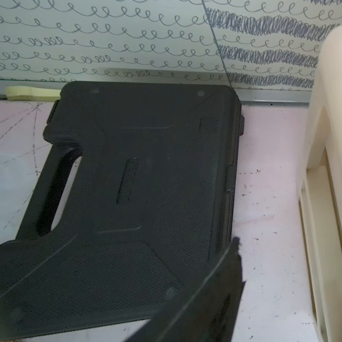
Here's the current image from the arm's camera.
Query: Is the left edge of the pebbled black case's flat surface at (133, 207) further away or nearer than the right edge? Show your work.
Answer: Normal (right, down, forward): [-0.35, -0.28, -0.89]
Result: Further away.
